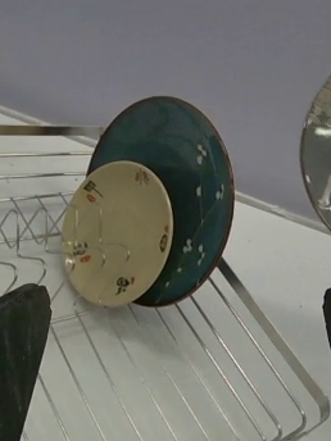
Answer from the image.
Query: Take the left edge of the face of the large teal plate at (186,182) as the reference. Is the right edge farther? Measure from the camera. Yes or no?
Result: No.
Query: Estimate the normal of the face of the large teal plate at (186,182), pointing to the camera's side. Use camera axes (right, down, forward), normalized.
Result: x=-0.70, y=-0.01, z=-0.72
